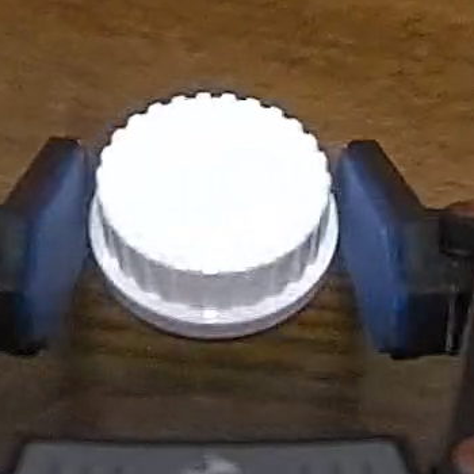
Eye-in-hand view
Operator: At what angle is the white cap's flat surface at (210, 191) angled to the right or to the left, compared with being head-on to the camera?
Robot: right by 2 deg
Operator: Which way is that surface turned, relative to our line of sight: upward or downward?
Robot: up
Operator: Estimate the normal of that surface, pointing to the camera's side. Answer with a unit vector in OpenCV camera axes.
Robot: [0.05, -0.59, -0.80]
